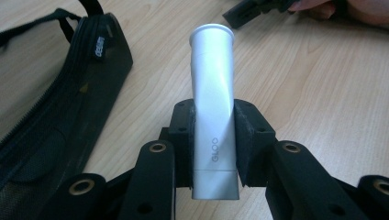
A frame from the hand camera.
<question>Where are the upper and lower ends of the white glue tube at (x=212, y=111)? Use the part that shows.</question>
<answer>(x=207, y=24) and (x=216, y=199)</answer>
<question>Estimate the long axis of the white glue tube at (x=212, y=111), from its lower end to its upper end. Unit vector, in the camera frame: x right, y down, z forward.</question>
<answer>[-0.02, -0.94, 0.34]</answer>
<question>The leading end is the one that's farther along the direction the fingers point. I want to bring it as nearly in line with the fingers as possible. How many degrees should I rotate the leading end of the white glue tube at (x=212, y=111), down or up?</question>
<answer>turn it 53° down</answer>
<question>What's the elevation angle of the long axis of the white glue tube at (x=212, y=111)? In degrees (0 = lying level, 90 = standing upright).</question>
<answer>10°</answer>
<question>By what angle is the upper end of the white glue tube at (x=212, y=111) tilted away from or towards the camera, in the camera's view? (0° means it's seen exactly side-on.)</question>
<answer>23° away from the camera</answer>
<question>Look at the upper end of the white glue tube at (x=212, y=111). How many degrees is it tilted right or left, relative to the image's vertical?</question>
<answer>3° left</answer>
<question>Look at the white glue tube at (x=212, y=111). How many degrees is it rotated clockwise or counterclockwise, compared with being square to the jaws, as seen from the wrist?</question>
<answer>1° counterclockwise</answer>
